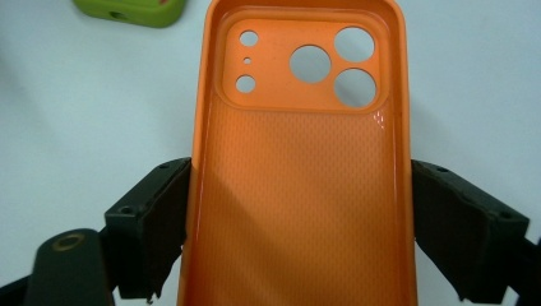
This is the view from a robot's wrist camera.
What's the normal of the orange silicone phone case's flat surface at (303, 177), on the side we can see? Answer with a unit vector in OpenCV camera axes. (-0.01, -0.21, -0.98)
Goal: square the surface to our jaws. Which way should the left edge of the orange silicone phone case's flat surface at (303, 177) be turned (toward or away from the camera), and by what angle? turn it toward the camera by 1°
